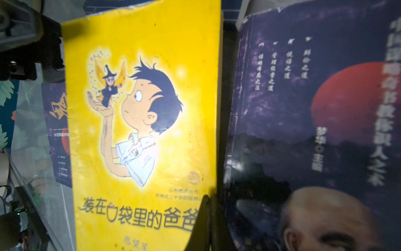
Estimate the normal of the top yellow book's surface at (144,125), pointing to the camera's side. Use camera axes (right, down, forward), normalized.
(-0.34, 0.08, -0.94)
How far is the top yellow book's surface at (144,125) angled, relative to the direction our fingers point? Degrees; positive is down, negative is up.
-24
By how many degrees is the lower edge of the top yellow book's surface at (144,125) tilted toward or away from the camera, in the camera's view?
away by 6°
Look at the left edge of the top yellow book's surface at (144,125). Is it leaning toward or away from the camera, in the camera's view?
away
